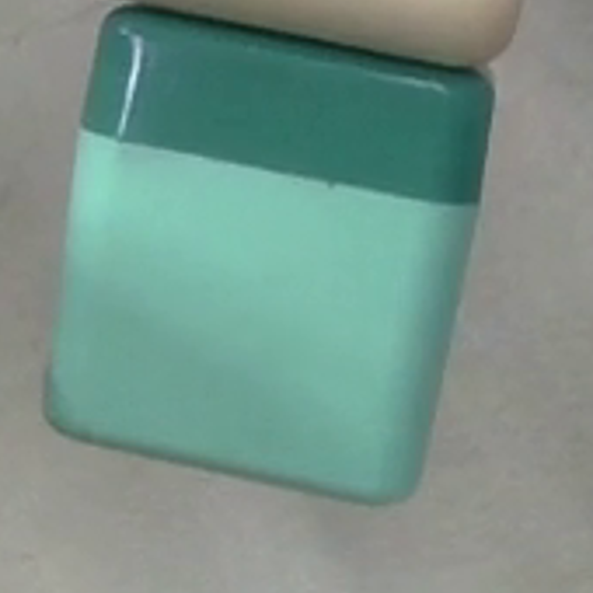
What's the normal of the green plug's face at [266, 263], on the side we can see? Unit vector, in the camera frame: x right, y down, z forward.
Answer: [-0.09, 0.23, -0.97]
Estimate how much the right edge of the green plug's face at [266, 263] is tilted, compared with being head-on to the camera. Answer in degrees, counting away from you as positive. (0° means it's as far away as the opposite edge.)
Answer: -6
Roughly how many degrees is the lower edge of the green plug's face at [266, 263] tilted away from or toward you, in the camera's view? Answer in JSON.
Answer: {"direction": "away", "degrees": 12}
